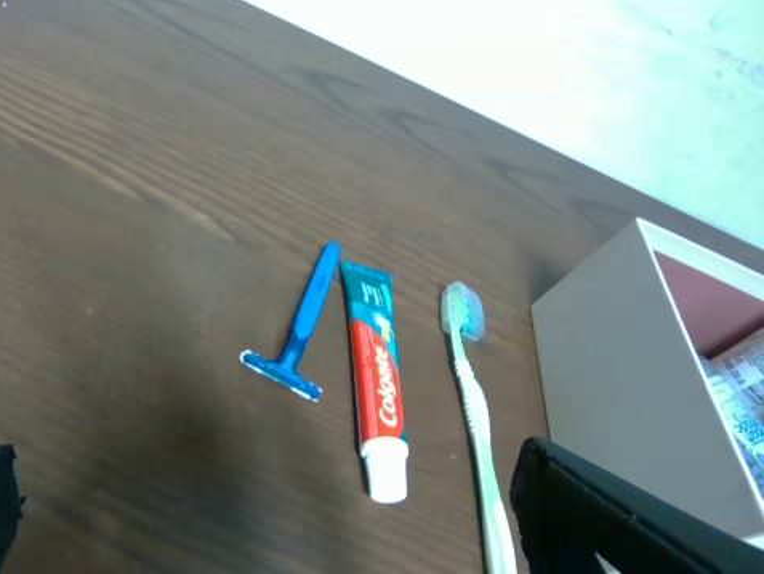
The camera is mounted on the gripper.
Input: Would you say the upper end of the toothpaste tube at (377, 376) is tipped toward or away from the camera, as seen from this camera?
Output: Away.
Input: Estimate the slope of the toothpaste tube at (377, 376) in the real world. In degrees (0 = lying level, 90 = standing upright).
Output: 0°.
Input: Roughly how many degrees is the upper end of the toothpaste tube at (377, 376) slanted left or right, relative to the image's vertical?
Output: Left by 5°.
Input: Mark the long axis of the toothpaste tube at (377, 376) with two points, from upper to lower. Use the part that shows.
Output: (367, 259) and (388, 502)
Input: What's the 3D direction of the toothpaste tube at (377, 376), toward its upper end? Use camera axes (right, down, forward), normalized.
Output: [-0.08, -0.74, 0.67]
